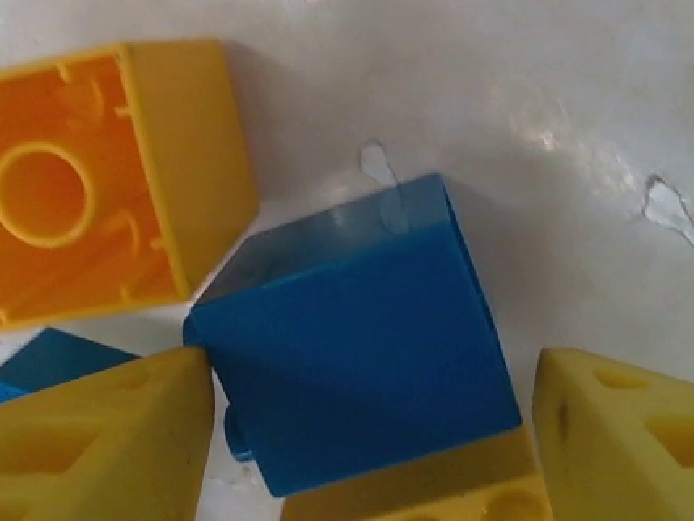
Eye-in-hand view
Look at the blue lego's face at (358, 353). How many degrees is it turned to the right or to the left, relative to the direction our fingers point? left by 3°
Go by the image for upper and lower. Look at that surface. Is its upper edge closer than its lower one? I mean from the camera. yes
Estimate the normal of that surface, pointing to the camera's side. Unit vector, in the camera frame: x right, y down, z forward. (-0.09, 0.38, -0.92)
